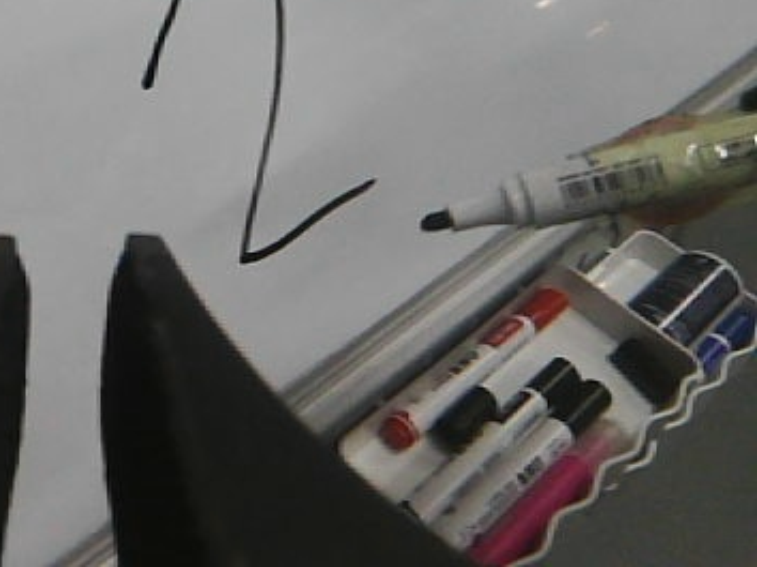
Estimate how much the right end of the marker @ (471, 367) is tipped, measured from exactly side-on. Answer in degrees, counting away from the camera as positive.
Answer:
44
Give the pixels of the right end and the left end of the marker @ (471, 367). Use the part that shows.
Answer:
(560, 291) and (384, 442)
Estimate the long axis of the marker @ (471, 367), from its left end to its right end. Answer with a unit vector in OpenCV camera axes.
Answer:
(0.59, -0.44, 0.67)
